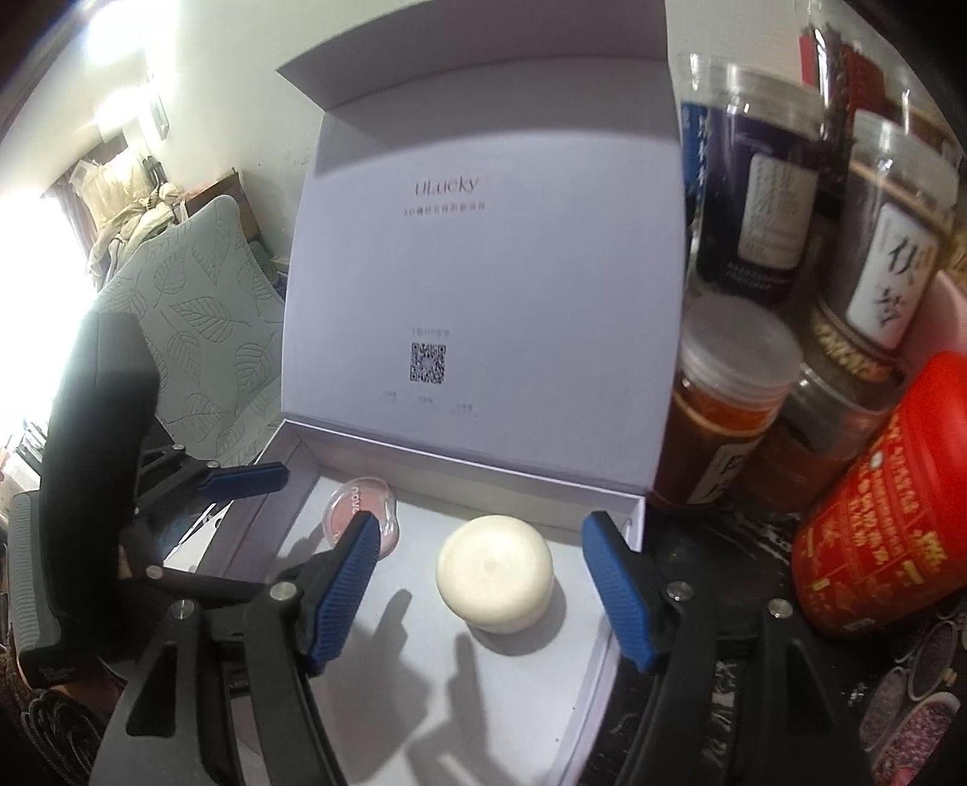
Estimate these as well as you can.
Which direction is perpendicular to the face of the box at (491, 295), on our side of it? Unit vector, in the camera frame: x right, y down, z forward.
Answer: (-0.36, 0.11, -0.93)
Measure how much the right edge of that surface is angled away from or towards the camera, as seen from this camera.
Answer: towards the camera by 20°
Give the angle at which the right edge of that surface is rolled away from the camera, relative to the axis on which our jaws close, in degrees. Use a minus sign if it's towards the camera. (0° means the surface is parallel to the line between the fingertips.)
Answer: -22
